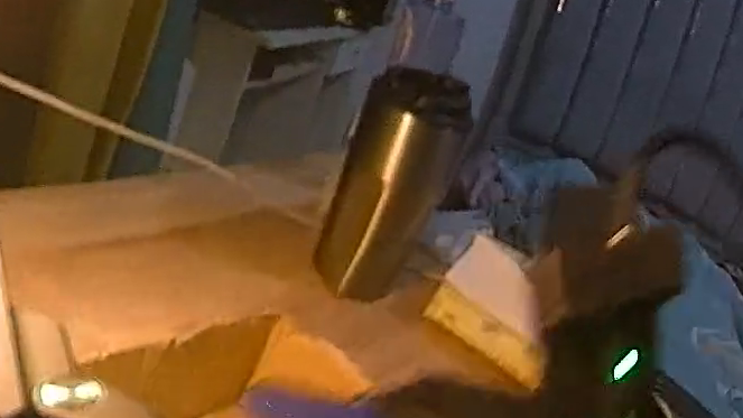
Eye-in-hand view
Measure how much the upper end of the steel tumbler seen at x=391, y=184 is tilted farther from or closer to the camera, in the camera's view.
21° closer to the camera
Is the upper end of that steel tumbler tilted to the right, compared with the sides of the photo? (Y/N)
Y
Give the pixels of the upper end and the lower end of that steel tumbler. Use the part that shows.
x=434, y=68 and x=339, y=296
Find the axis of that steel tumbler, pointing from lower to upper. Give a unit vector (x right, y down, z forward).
x=0.38, y=-0.84, z=-0.38
